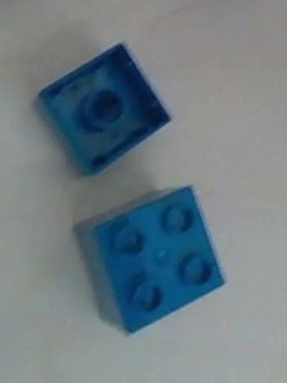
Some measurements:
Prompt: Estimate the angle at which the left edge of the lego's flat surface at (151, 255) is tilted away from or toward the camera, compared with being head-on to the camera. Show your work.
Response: Normal (right, down, forward): [0.22, -0.05, -0.97]
Result: Toward the camera by 13 degrees

